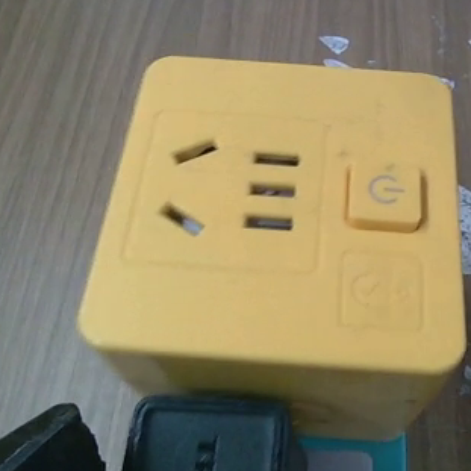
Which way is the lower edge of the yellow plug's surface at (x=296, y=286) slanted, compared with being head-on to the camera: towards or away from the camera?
Towards.
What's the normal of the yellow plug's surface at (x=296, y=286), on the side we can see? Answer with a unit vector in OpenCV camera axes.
x=-0.10, y=-0.47, z=-0.88
